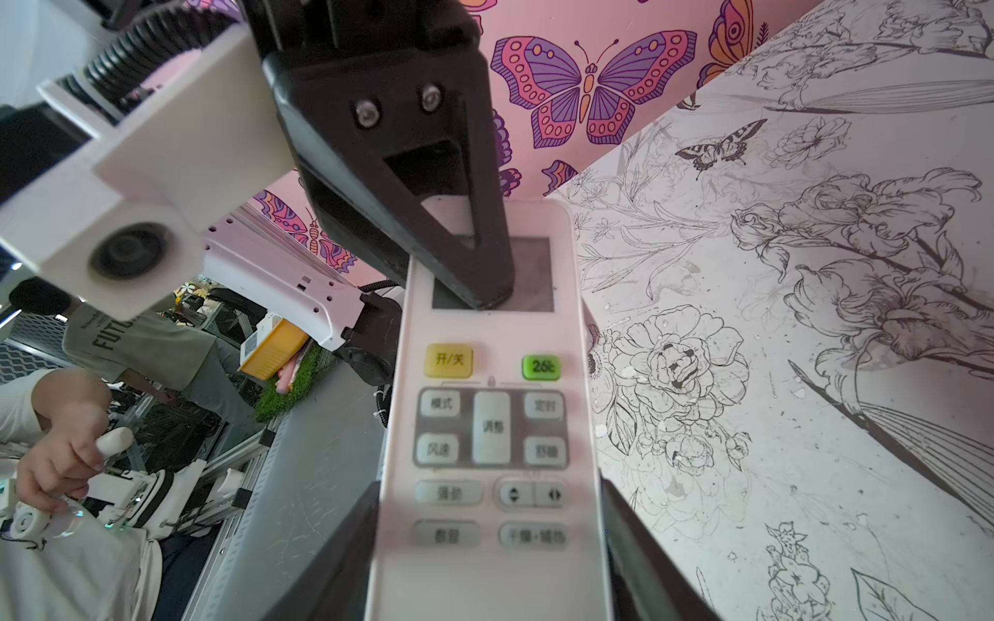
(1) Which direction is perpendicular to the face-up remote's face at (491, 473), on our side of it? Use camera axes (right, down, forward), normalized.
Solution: (0.04, -0.43, -0.90)
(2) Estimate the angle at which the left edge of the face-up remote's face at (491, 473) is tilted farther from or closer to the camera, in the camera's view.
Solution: closer by 1 deg
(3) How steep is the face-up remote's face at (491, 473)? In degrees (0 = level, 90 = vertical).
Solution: 42 deg
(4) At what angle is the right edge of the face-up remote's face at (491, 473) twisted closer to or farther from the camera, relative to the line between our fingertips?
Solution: farther by 1 deg
